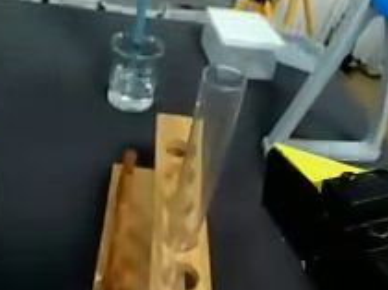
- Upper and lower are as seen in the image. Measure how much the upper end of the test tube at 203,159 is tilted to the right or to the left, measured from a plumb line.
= Left by 2°
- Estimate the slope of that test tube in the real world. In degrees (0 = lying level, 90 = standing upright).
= 88°
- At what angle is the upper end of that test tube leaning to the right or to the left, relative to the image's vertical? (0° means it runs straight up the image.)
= Right by 16°
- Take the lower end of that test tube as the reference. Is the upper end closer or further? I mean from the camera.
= Closer
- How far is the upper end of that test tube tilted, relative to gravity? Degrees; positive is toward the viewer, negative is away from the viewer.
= -1
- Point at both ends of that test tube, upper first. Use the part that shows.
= 226,66 and 176,249
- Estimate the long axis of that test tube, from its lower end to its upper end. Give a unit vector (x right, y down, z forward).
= (0.18, -0.77, -0.62)
